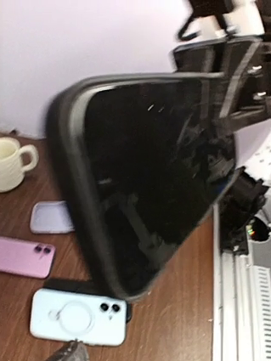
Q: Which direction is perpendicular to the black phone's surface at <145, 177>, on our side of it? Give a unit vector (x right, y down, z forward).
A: (0.81, 0.00, -0.58)
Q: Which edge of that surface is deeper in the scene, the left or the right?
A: right
